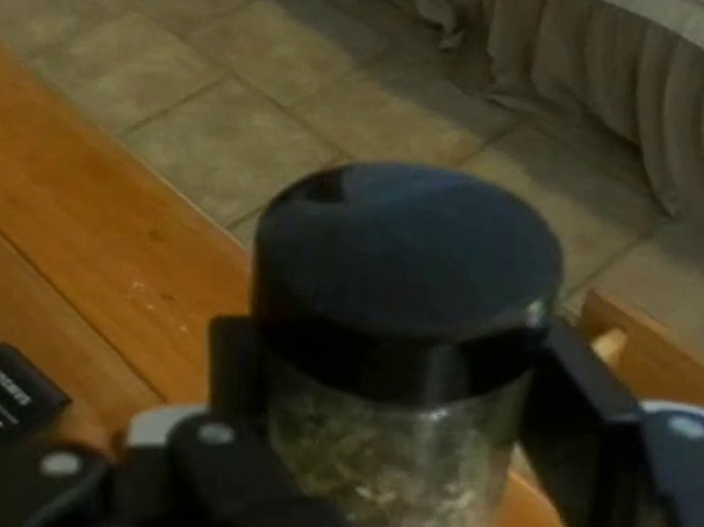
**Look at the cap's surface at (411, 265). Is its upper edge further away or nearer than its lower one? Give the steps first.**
Normal (right, down, forward): [0.10, -0.77, -0.63]
Result: Further away

